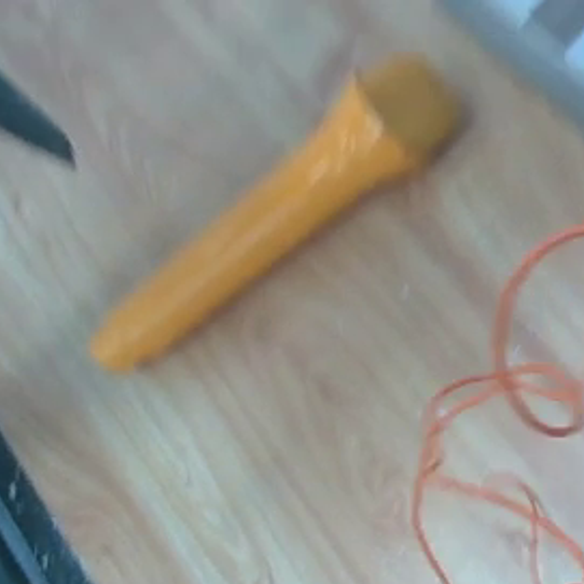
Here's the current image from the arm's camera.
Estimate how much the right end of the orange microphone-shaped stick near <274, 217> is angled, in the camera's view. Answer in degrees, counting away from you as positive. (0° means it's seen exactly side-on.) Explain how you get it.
Ends: right <438, 76>; left <103, 365>
Axis, left to right (right, down, forward): [0.68, -0.60, -0.43]
Result: -24

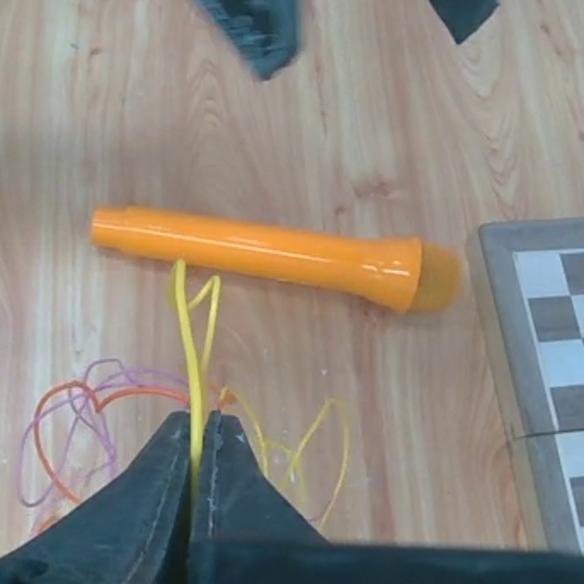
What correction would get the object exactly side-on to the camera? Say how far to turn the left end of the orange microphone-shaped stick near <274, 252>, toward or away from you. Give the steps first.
Ends: left <92, 221>; right <459, 284>
Axis, right to left (right, down, forward): [-0.98, -0.17, -0.06]
Result: Turn it 2 degrees away from me

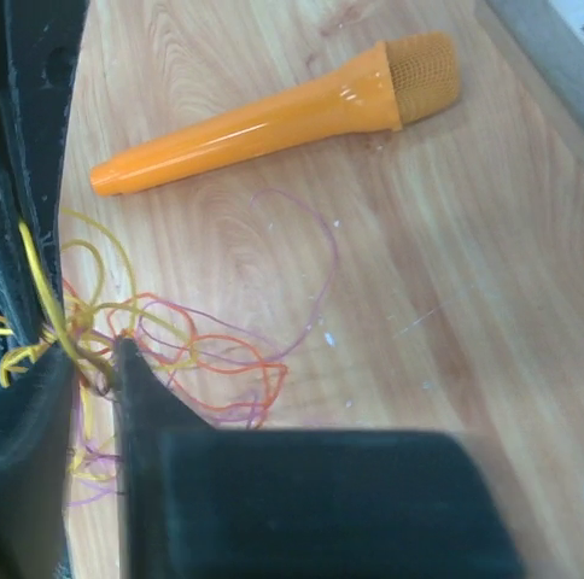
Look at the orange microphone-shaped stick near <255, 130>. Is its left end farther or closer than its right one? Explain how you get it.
Ends: left <92, 184>; right <457, 63>
Axis, right to left (right, down, forward): [-0.95, 0.15, 0.27]
Result: Farther

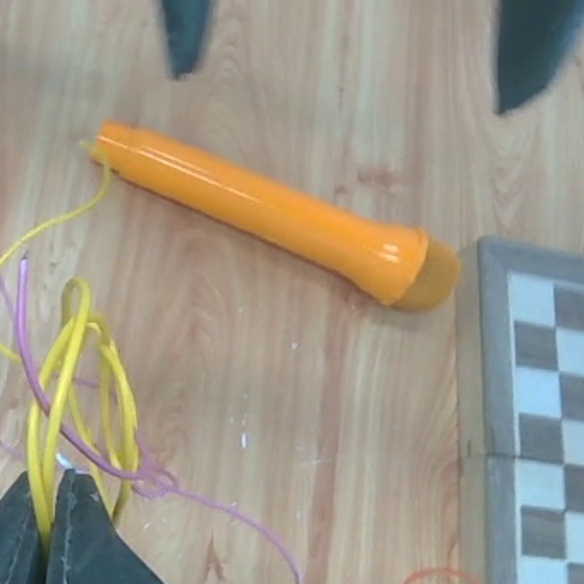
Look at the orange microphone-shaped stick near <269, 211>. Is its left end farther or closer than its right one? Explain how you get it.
Ends: left <95, 137>; right <452, 290>
Axis, right to left (right, down, forward): [-0.89, -0.40, -0.22]
Result: Closer

